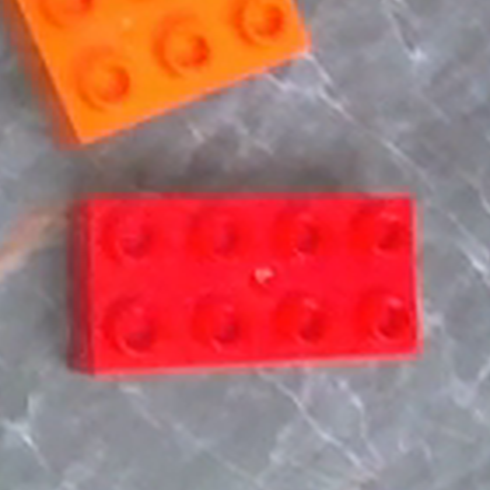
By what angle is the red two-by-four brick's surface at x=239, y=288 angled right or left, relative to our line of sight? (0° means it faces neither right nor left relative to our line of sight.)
Right by 17 degrees
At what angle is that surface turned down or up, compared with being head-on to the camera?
Up by 2 degrees
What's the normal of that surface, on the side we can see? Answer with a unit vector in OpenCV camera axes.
x=0.30, y=-0.06, z=-0.95
